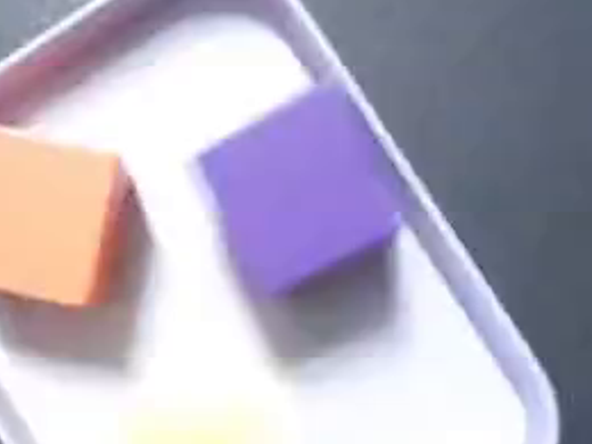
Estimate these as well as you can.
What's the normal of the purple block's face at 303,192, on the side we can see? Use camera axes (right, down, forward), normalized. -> (0.04, -0.10, -0.99)
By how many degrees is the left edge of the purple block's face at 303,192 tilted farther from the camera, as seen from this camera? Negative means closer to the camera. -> -3
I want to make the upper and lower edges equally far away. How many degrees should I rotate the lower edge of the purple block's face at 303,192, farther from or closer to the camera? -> turn it 8° farther from the camera
